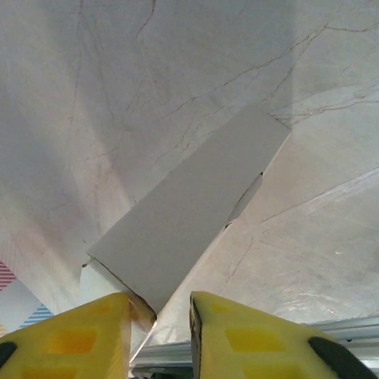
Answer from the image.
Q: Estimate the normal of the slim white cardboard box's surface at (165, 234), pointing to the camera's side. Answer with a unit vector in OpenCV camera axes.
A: [0.18, -0.69, -0.70]
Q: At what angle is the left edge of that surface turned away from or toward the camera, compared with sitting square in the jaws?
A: 7° toward
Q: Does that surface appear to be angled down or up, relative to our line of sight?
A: up
